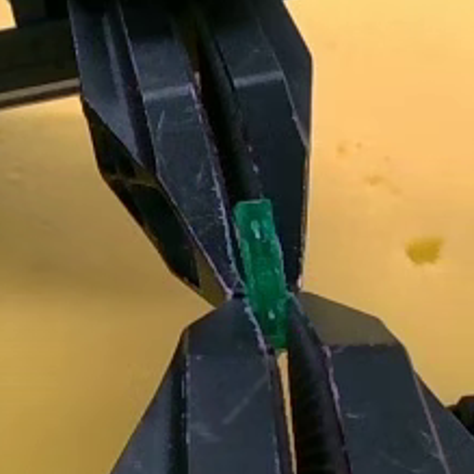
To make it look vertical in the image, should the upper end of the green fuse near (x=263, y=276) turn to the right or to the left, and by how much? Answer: turn it to the right by 11°
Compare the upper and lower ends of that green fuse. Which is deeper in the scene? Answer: the upper end
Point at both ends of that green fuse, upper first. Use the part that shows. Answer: (x=248, y=200) and (x=278, y=352)
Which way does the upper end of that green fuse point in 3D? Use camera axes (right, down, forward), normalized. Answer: (-0.15, -0.82, 0.54)
